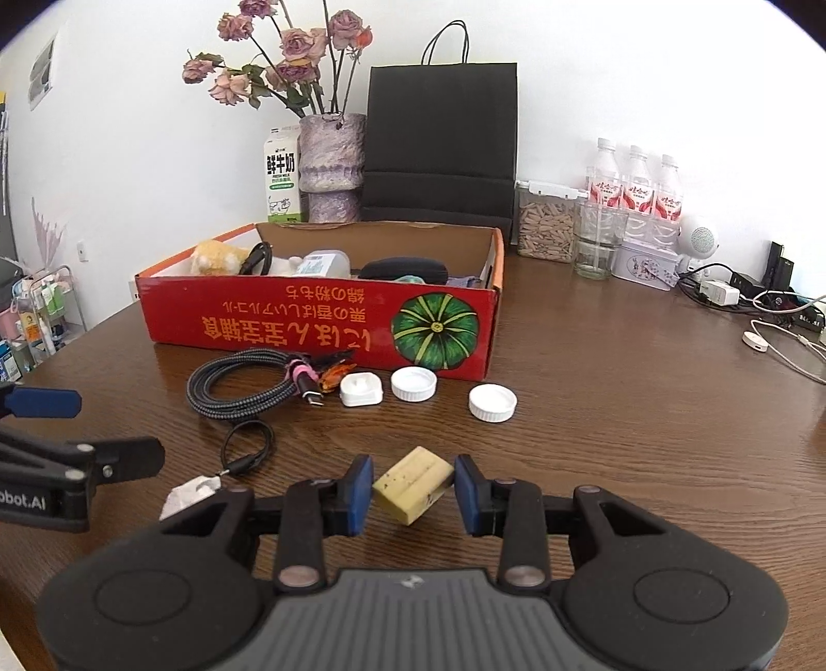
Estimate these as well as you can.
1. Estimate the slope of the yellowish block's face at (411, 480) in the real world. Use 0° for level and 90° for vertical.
2 degrees
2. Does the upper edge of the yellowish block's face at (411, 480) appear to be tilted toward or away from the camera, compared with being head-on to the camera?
away from the camera
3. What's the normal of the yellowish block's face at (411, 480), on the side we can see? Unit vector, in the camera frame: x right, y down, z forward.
(0.05, -0.89, -0.44)
